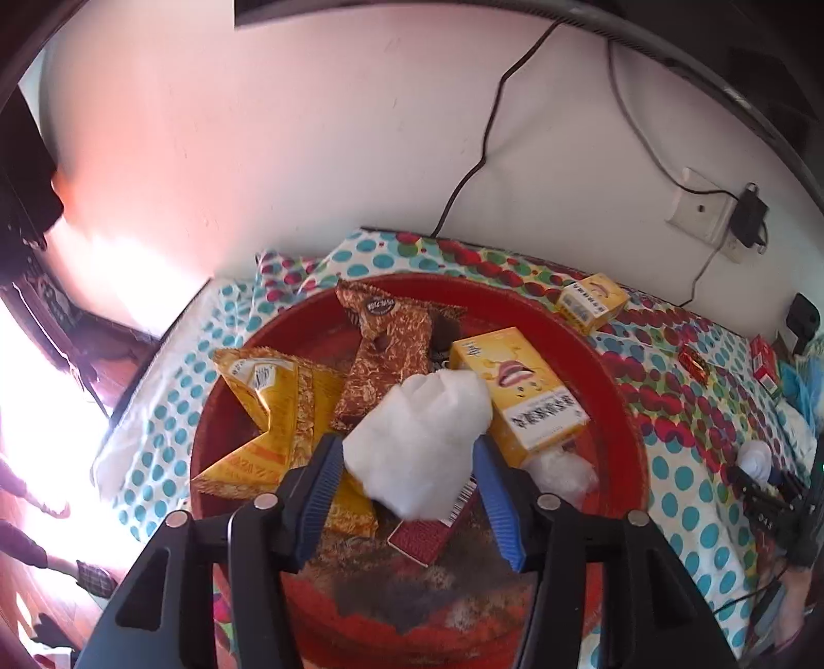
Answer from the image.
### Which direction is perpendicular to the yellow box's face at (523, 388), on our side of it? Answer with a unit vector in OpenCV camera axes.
(0.01, -0.73, -0.69)

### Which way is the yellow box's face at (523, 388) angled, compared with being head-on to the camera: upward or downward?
up

